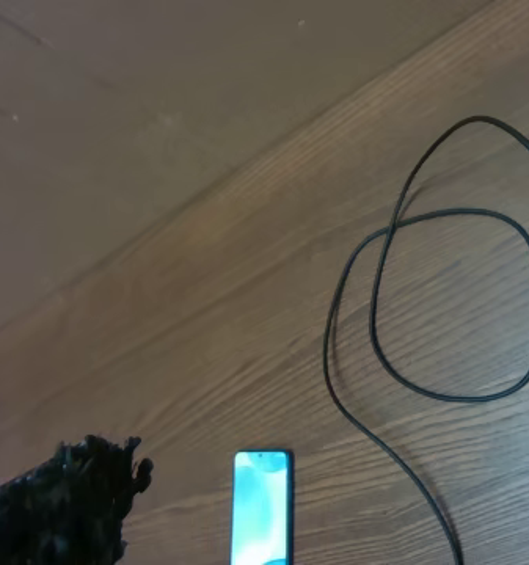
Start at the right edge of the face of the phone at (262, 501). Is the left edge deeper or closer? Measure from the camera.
Deeper
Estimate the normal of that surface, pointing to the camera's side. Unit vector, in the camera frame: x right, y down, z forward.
x=-0.65, y=-0.22, z=-0.73
